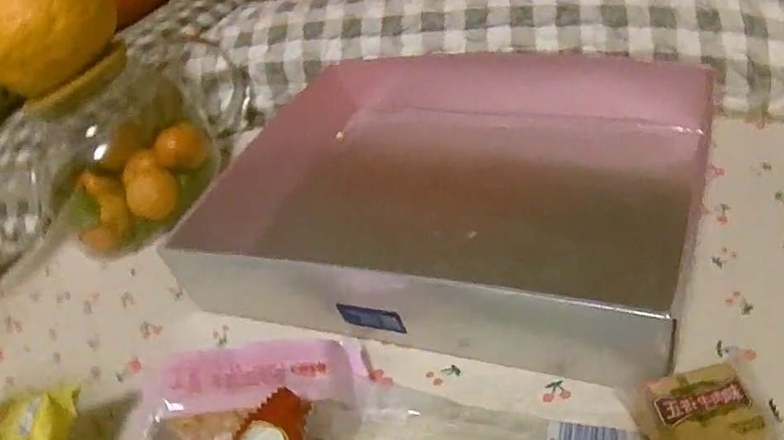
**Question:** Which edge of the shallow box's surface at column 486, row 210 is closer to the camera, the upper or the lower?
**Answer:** lower

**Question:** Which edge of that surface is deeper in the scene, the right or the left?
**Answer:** left

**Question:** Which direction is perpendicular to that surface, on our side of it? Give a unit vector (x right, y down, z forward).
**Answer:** [-0.27, -0.76, -0.60]

